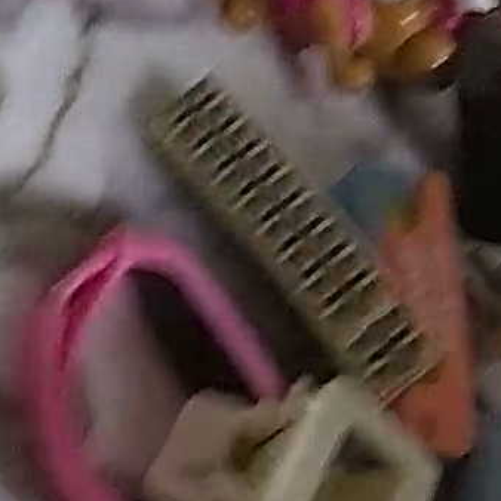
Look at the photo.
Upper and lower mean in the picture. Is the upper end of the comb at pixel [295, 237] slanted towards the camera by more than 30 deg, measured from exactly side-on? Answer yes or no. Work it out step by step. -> Ends: upper [168, 95]; lower [409, 389]
Axis, lower to upper (right, down, forward): (-0.63, -0.73, 0.26)
Result: no
